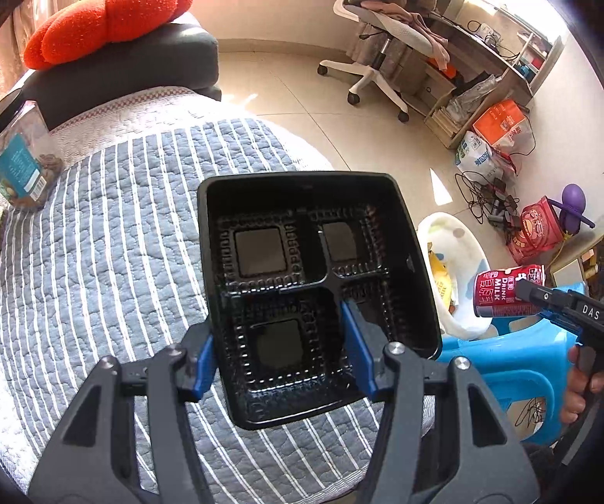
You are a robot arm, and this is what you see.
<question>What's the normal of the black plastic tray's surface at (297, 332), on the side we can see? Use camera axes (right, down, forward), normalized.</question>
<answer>[0.24, -0.23, -0.94]</answer>
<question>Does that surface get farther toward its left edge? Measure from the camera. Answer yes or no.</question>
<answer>no</answer>
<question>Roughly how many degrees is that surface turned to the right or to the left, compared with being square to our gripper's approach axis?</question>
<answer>to the right by 10°</answer>
